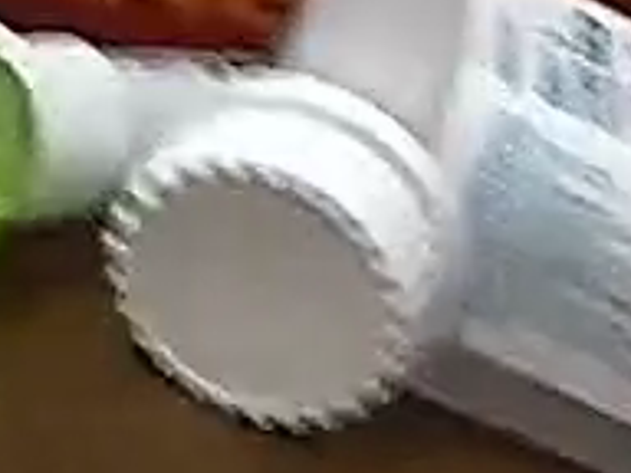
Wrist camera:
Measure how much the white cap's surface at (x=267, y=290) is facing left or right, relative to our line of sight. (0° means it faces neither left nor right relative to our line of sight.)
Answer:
Left by 20°
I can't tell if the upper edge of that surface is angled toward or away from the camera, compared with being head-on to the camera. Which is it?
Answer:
Toward the camera
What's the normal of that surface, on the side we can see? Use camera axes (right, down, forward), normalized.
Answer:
(-0.27, 0.50, -0.82)
